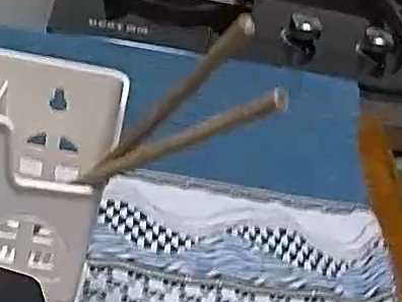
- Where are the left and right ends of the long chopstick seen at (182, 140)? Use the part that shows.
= (76, 181) and (287, 95)
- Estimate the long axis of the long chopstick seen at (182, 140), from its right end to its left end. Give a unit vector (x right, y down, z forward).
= (-0.68, 0.24, 0.69)
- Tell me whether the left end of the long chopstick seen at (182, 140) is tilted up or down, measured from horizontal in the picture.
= Down
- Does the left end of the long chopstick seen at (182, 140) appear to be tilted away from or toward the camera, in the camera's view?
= Away
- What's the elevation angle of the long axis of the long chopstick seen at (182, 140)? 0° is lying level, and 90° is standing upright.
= 49°
